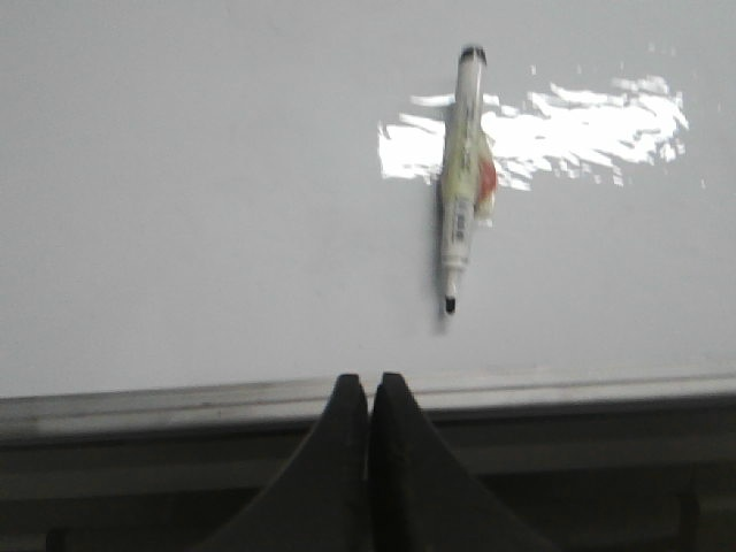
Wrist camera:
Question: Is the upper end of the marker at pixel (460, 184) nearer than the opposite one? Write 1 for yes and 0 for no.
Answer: 0

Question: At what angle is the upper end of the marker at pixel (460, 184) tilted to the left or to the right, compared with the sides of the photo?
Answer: 5° to the right

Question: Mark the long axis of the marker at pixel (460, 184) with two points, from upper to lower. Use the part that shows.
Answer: (471, 46) and (449, 313)

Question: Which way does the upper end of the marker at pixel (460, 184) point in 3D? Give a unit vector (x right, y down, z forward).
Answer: (0.11, -0.98, 0.16)

